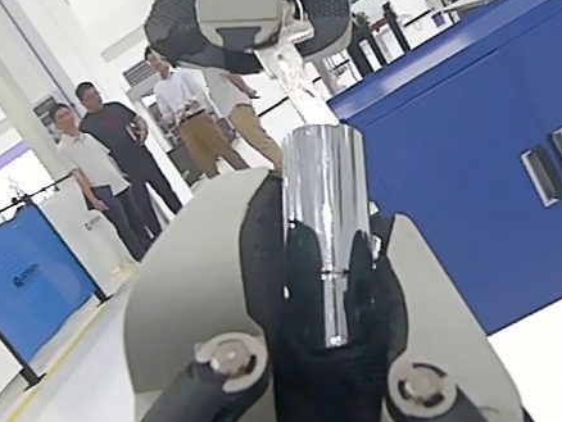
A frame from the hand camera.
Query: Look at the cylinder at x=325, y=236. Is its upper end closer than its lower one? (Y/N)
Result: N
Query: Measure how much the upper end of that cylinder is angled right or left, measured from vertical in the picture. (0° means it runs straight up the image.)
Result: 0°.
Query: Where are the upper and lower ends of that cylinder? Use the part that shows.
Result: x=325, y=123 and x=325, y=349
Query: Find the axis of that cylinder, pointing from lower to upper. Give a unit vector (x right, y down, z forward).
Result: (0.02, -0.93, 0.36)
